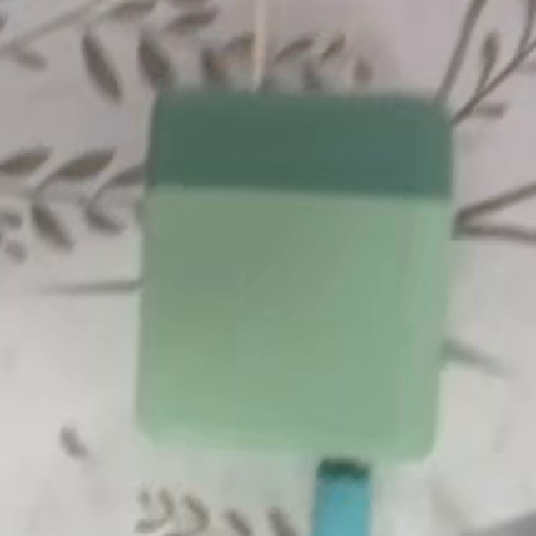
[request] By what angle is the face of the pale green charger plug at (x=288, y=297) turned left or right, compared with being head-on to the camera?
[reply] 2° right
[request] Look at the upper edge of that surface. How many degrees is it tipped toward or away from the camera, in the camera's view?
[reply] 2° away
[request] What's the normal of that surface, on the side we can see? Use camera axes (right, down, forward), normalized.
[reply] [0.01, -0.06, -1.00]
